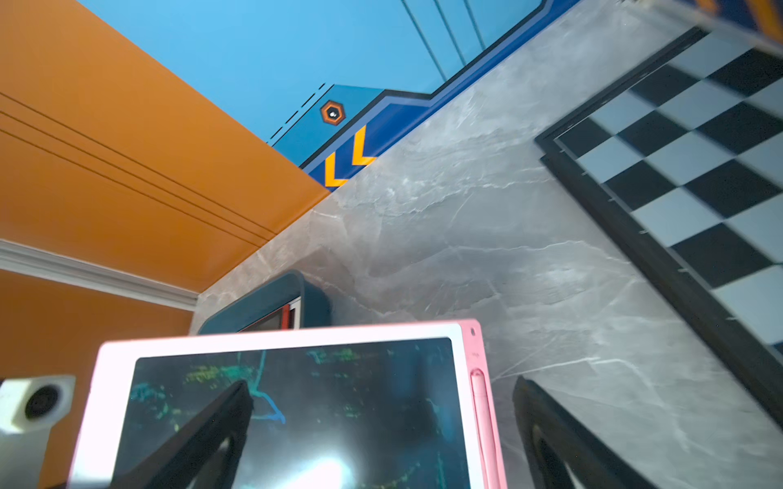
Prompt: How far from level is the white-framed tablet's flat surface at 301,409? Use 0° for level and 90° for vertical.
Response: 37 deg

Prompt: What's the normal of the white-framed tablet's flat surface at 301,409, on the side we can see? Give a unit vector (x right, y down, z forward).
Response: (0.02, -0.31, -0.95)

